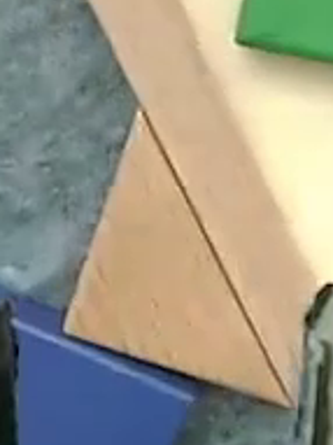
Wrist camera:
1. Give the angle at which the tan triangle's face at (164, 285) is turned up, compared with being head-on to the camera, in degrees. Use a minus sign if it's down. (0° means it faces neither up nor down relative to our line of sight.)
-19
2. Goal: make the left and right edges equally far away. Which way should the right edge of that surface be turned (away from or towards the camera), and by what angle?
Turn it away from the camera by 2 degrees
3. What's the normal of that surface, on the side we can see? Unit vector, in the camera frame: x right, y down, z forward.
[-0.03, 0.27, -0.96]
